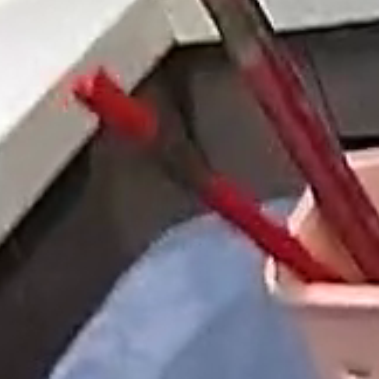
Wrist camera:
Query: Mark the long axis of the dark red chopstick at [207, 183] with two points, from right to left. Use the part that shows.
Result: [337, 291] and [79, 74]
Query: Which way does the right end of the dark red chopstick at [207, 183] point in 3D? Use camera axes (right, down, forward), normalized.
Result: x=0.67, y=0.54, z=0.51
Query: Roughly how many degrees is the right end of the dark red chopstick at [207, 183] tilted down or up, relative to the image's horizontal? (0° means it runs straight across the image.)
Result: 40 deg down
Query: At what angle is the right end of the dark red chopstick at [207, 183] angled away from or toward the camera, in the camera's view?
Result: 32 deg away from the camera
